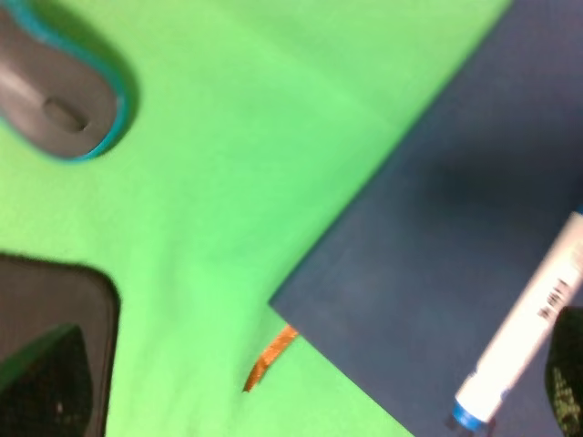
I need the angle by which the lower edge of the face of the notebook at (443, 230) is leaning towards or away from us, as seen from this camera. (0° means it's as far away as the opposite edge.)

5° away

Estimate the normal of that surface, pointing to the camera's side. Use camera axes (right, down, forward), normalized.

(-0.16, 0.06, -0.99)

